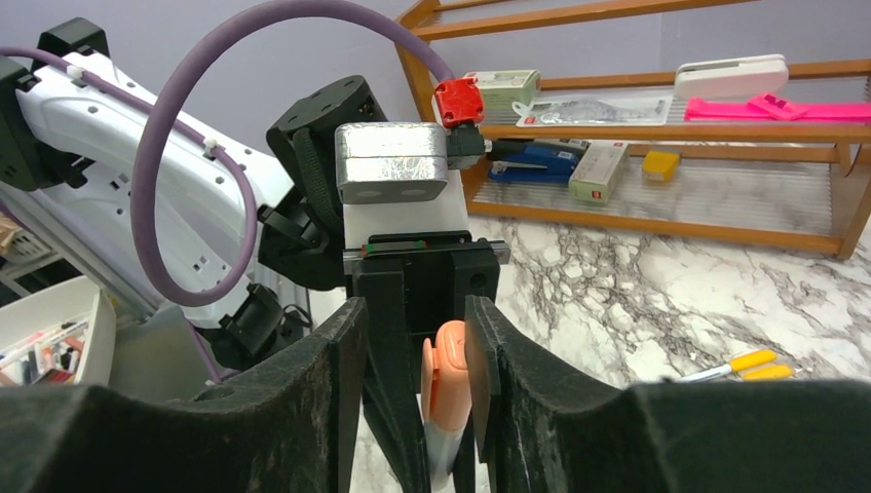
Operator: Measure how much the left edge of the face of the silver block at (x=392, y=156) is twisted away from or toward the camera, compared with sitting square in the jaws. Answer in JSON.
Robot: {"direction": "toward", "degrees": 7}
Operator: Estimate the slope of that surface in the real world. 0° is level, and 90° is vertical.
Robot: 49°.
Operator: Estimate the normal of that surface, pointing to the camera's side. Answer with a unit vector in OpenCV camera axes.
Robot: (0.13, -0.06, -0.99)
